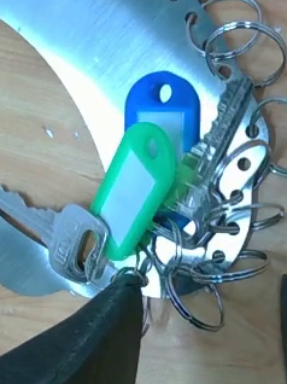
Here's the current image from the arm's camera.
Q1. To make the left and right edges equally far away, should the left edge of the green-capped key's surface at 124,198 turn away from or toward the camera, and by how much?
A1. turn it 50° toward the camera

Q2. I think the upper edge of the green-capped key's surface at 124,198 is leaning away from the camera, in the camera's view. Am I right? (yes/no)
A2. no

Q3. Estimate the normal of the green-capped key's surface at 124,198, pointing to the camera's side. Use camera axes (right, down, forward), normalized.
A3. [-0.73, 0.17, -0.66]

